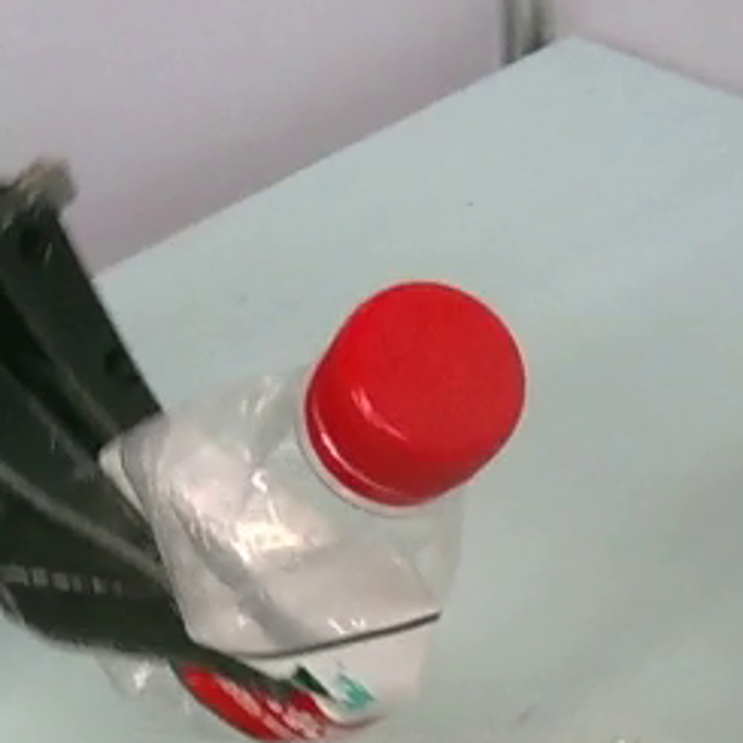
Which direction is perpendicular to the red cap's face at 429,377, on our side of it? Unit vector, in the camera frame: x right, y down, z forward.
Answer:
x=0.23, y=-0.39, z=-0.89
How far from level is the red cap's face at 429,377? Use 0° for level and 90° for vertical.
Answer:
35 deg
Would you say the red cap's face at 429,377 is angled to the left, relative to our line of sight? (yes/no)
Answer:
No
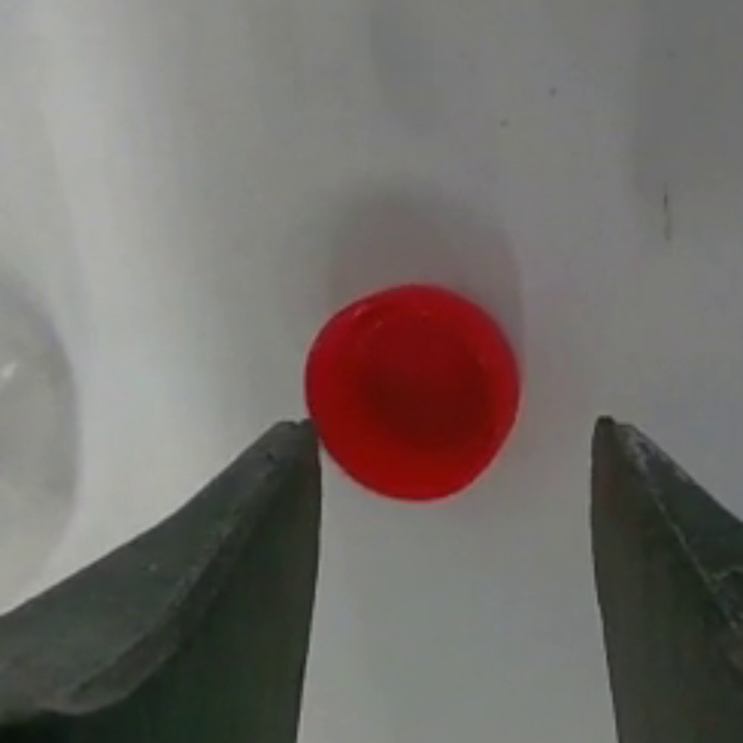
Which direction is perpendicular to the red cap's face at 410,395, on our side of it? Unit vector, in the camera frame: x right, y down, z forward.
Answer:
x=-0.26, y=0.22, z=-0.94
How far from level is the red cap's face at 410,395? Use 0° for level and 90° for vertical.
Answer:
10 deg
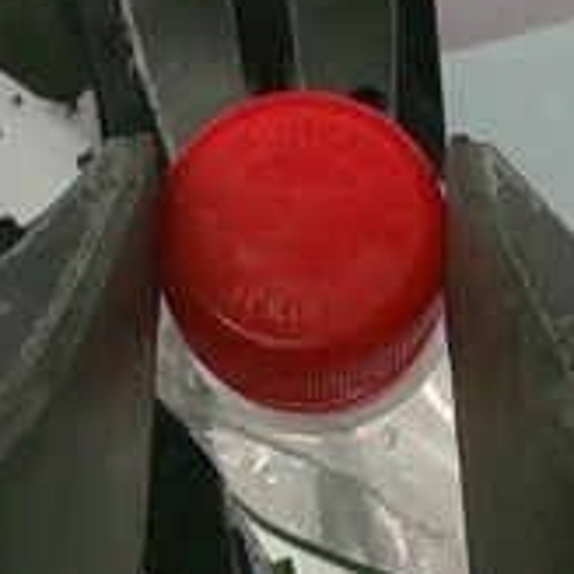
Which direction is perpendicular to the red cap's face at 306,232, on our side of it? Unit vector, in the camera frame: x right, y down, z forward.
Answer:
x=-0.01, y=-0.16, z=-0.99
